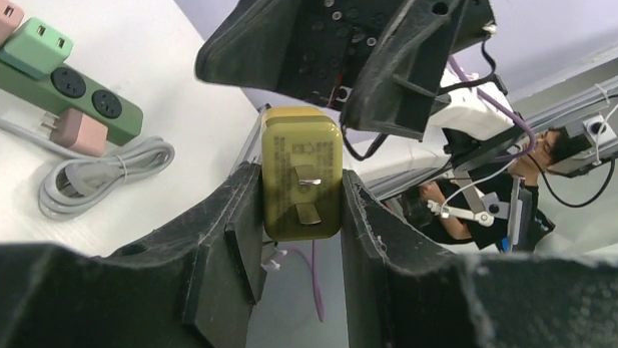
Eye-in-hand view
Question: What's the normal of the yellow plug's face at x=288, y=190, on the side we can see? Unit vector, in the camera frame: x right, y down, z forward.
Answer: x=0.05, y=0.27, z=-0.96

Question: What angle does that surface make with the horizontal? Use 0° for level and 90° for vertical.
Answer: 71°

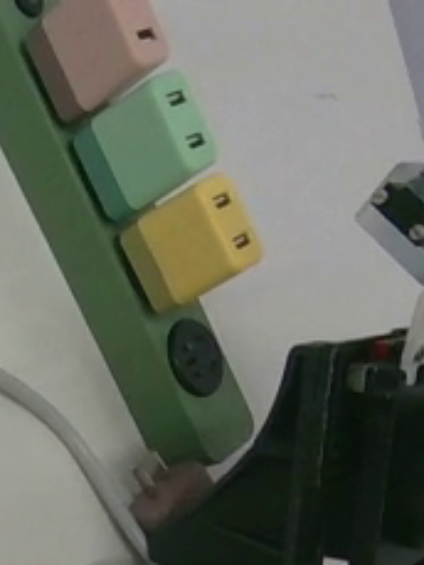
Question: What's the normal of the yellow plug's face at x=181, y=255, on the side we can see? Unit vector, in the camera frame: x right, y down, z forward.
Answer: x=-0.44, y=0.23, z=-0.87

